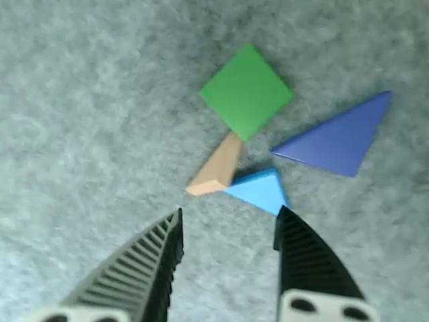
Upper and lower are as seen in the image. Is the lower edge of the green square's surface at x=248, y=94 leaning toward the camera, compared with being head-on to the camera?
No.

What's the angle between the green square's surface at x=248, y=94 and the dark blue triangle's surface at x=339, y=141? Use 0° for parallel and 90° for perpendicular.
1°.

